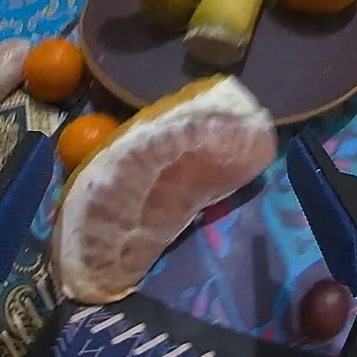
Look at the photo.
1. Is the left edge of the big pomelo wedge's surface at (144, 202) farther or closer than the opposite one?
closer
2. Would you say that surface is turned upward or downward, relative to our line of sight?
downward
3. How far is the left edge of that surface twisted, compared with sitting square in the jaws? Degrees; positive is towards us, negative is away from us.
12
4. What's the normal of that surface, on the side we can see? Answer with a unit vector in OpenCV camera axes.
x=0.24, y=0.20, z=-0.95
